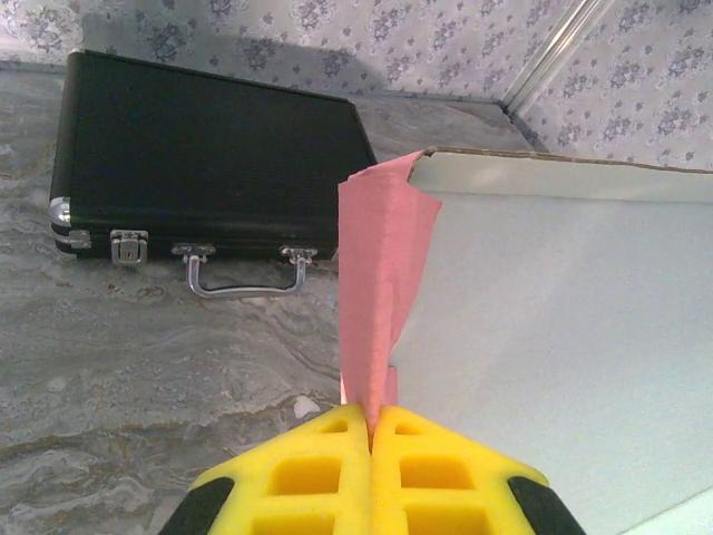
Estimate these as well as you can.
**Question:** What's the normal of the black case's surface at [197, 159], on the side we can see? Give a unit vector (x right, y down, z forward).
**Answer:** x=0.38, y=-0.54, z=-0.75

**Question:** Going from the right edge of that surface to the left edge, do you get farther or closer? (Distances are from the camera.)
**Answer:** Closer.

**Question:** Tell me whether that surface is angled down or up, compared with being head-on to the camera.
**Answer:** Up.

